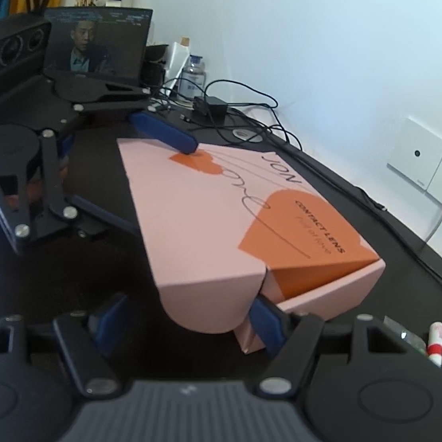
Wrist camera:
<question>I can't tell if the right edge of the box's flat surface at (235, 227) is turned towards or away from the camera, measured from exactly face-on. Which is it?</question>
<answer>away from the camera</answer>
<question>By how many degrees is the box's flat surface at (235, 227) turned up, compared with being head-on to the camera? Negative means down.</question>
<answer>55</answer>
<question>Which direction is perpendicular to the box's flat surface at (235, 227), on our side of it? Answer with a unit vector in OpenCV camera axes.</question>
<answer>(0.28, -0.79, -0.54)</answer>
